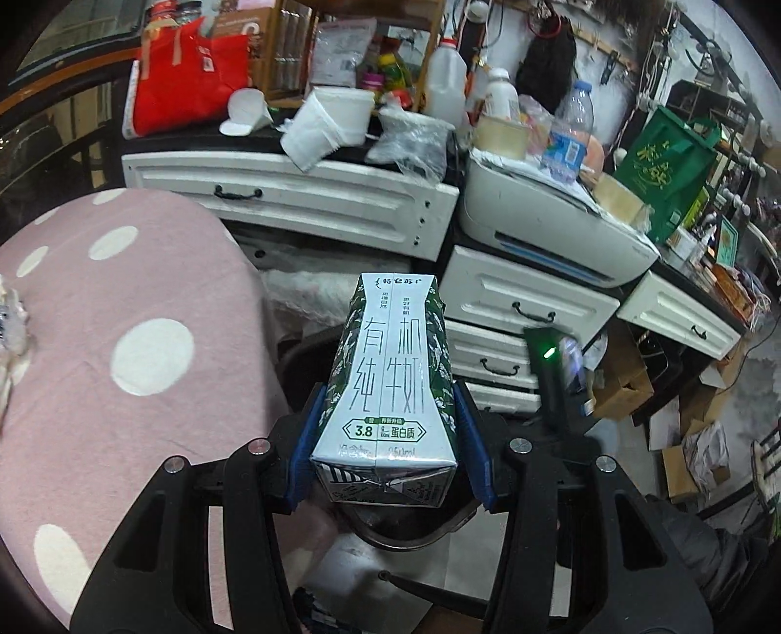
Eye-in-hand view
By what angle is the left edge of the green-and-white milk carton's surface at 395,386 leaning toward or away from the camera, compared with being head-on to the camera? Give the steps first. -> Normal (right, down, forward): (-0.01, -0.80, -0.60)
Result: 0 degrees
